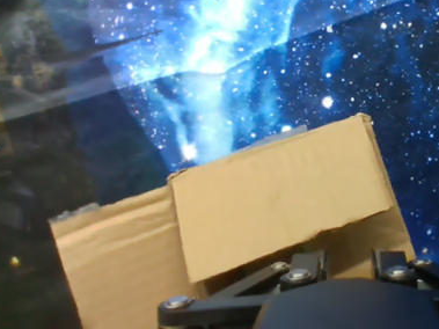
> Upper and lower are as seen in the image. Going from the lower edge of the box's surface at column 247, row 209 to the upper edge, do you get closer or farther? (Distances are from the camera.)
Farther
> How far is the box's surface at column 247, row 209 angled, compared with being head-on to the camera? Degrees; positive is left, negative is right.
18
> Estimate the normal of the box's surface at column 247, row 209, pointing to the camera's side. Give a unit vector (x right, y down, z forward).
x=-0.32, y=-0.41, z=-0.85
